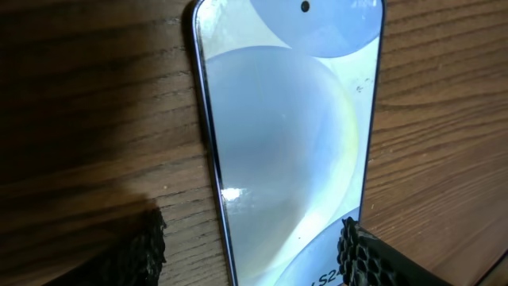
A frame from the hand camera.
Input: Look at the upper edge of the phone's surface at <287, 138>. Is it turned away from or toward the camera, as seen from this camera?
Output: Toward
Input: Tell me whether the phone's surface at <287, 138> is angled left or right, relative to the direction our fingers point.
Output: Right
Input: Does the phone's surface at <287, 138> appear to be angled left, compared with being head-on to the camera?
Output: No
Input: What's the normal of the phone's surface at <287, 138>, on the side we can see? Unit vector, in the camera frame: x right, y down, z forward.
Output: (0.41, 0.34, -0.85)
